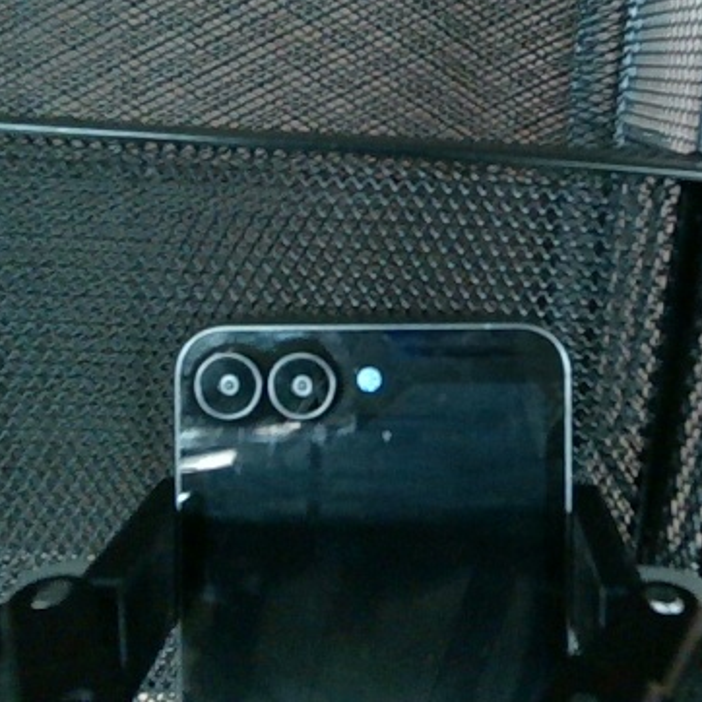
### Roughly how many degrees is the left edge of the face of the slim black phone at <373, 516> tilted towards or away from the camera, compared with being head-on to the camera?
away by 4 deg

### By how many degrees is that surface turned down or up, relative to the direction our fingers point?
up by 9 deg

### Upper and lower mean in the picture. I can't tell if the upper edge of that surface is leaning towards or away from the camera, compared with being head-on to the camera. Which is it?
towards

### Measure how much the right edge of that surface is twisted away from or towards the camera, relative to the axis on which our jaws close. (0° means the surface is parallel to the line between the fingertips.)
0 deg

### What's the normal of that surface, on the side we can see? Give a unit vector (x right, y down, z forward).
[-0.10, 0.11, -0.99]

